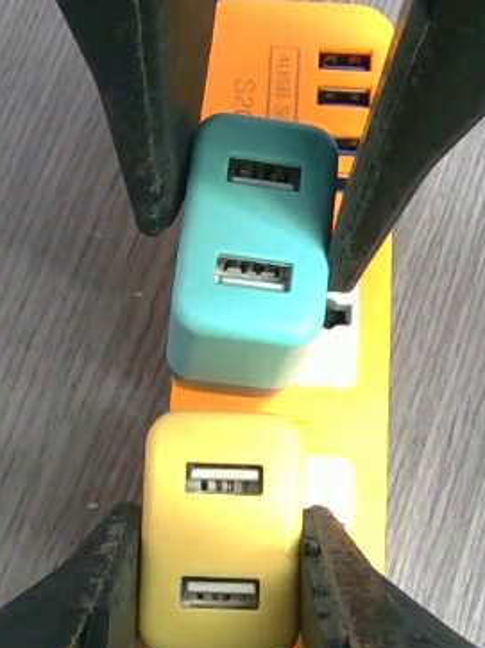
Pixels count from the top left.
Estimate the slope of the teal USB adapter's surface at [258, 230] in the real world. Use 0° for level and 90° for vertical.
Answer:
2°
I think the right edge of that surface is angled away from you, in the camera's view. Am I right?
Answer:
yes
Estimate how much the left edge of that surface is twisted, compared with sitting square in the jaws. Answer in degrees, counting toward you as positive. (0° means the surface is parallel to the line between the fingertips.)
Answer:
5
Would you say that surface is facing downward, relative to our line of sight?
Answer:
no
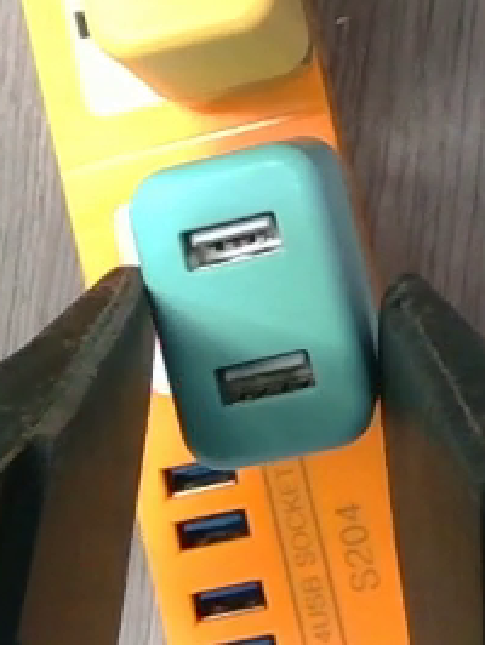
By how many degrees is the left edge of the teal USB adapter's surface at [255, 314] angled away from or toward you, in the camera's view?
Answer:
6° away
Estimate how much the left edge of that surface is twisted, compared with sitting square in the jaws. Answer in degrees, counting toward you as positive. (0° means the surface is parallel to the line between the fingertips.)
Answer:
-5
